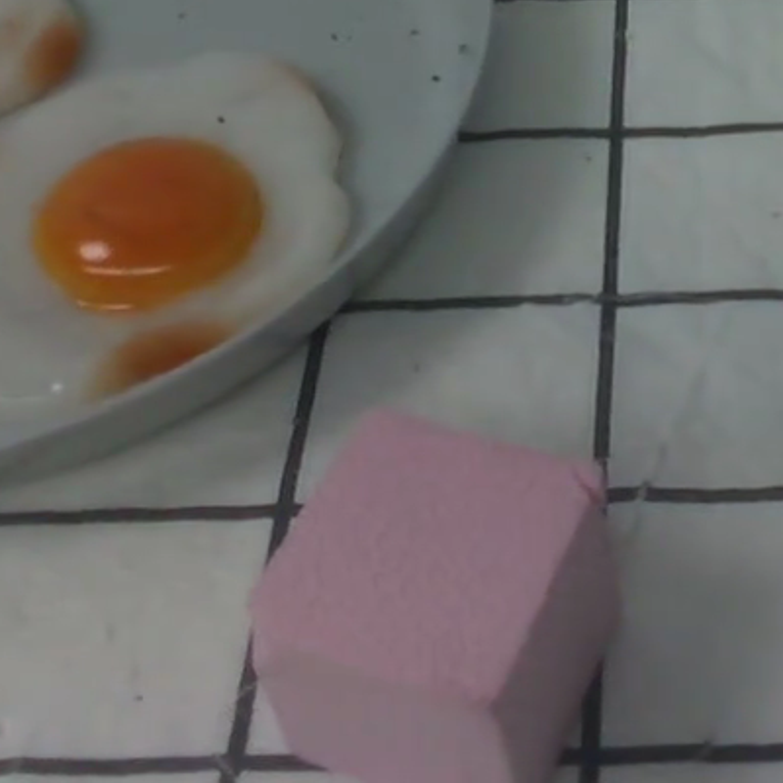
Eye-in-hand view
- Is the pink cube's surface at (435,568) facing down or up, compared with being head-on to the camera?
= up
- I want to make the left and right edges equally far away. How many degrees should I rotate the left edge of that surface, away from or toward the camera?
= turn it 9 deg toward the camera
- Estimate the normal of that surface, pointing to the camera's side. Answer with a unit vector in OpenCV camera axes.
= (-0.16, -0.57, -0.81)
